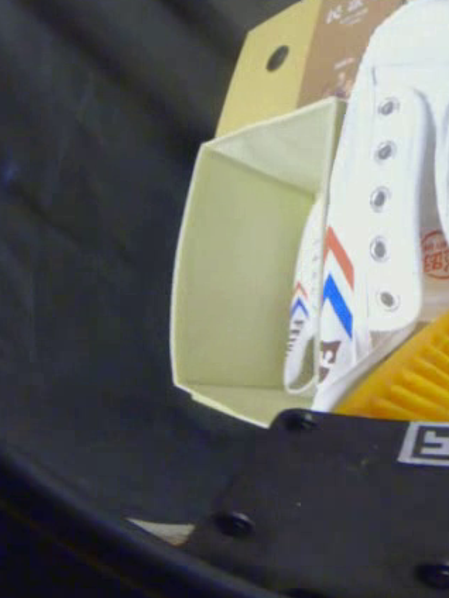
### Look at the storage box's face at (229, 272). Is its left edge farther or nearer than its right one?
Nearer.

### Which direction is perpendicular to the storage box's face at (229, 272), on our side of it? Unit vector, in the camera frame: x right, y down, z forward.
(0.49, 0.02, -0.87)

